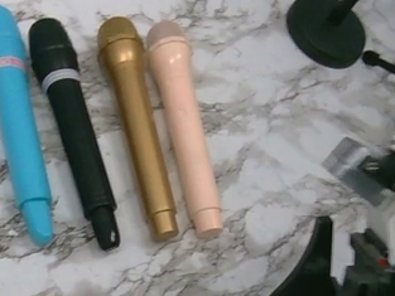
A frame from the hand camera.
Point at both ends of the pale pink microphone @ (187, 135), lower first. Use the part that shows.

(211, 237) and (160, 22)

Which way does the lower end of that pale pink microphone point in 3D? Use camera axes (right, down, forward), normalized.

x=0.23, y=0.87, z=-0.44

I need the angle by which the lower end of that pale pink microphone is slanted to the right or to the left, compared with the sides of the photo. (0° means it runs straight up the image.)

13° right

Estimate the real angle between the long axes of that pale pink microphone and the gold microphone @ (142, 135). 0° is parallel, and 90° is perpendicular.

1°

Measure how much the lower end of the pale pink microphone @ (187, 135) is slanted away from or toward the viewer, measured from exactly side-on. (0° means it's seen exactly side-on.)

29° toward

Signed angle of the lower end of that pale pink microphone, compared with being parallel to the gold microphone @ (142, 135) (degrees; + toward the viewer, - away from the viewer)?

0

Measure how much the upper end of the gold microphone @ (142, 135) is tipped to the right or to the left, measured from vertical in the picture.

13° left

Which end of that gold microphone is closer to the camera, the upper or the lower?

Lower

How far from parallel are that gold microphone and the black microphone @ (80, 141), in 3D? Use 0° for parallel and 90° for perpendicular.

6°

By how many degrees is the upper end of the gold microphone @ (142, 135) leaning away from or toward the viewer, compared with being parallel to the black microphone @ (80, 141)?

3° away

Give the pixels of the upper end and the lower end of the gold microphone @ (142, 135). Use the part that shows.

(115, 17) and (166, 240)

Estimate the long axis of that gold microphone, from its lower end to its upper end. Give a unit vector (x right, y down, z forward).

x=-0.25, y=-0.86, z=0.44

